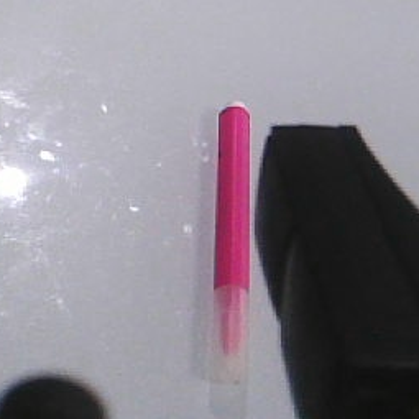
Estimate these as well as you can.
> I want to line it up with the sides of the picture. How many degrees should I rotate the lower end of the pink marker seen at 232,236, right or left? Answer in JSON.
{"turn": "right", "degrees": 1}
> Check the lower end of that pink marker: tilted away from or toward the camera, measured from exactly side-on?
toward
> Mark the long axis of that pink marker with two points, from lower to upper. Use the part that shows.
228,382 and 235,104
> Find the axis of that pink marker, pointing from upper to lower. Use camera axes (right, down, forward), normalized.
(-0.06, 0.88, -0.46)
